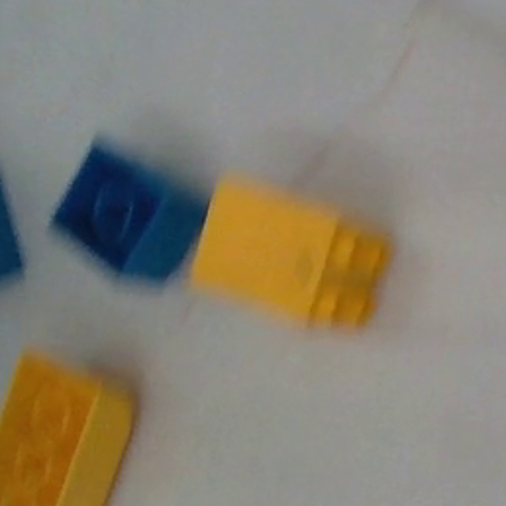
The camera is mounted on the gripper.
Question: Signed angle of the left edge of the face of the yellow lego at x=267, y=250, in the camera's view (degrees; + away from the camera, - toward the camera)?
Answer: 32

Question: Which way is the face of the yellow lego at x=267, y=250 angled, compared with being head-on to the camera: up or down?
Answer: Up

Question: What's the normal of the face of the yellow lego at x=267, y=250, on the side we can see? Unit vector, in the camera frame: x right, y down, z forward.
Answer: (-0.54, -0.13, -0.83)

